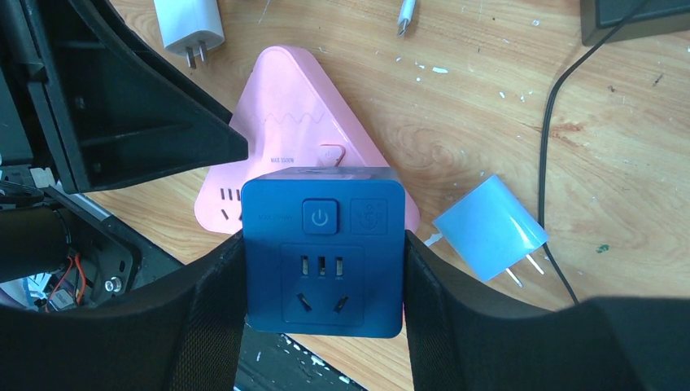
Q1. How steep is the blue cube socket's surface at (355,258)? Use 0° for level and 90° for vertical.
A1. 16°

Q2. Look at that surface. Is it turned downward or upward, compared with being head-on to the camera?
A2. down

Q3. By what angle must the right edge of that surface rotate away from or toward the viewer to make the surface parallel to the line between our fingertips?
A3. turn it 5° away from the viewer

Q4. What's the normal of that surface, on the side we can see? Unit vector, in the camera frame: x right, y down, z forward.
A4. [-0.09, 0.10, -0.99]

